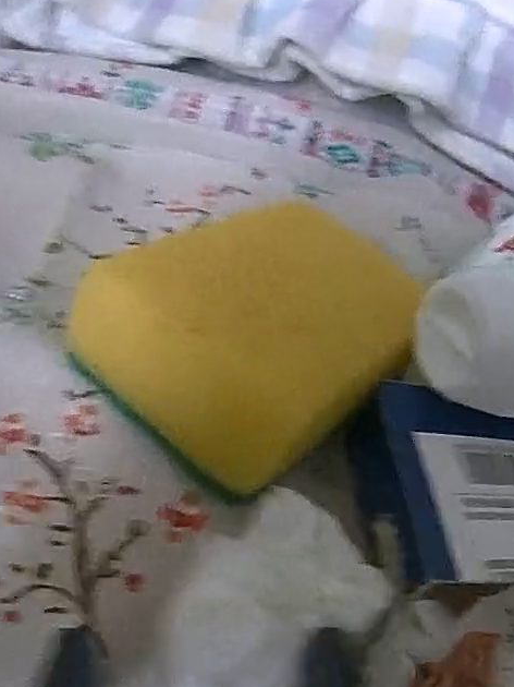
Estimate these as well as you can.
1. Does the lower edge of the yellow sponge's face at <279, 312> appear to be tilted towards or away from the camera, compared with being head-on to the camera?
Towards the camera.
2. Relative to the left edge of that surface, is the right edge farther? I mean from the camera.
Yep.
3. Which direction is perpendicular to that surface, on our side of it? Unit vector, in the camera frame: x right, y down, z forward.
x=0.29, y=-0.69, z=-0.67
